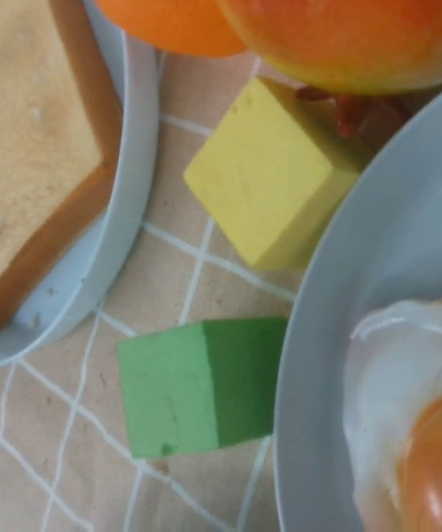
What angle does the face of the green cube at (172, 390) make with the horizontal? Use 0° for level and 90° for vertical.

6°

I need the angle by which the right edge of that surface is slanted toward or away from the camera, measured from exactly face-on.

toward by 49°

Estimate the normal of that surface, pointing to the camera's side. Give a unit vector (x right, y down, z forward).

[-0.70, -0.11, -0.70]

